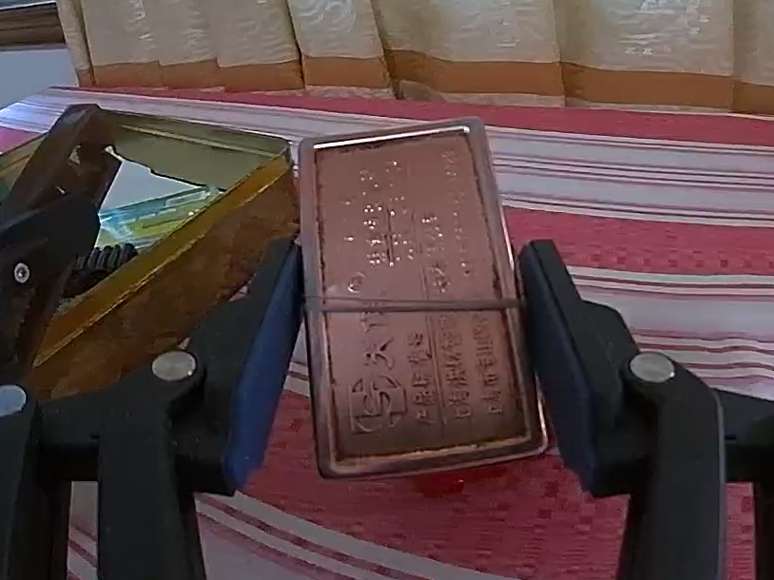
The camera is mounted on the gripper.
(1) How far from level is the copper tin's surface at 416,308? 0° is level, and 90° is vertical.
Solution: 32 degrees.
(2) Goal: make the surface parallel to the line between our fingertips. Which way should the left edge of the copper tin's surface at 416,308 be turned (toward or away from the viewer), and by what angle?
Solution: Turn it toward the viewer by 3 degrees.
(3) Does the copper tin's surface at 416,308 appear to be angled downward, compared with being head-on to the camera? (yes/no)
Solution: No.
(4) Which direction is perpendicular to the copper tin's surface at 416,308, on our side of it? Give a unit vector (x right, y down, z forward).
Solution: x=-0.07, y=-0.33, z=-0.94
